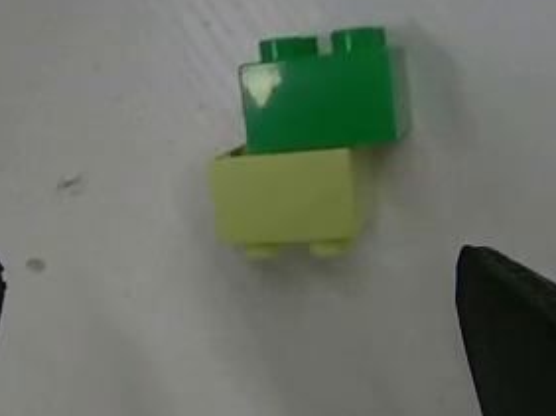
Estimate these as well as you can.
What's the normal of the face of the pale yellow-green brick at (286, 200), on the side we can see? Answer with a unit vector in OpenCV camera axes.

(-0.28, 0.21, -0.94)

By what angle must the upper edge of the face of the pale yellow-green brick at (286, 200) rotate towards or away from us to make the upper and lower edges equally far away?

Turn it 12° away from us.

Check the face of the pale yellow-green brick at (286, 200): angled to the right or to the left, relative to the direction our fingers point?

To the left.

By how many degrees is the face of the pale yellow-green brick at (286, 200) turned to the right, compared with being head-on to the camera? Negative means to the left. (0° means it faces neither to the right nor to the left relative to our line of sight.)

-16

